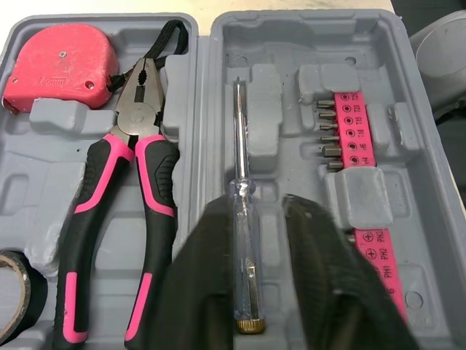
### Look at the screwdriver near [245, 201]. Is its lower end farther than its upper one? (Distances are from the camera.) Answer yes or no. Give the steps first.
Ends: lower [254, 333]; upper [237, 77]
Axis, upper to lower (right, down, forward): (0.05, 0.93, -0.36)
Result: No

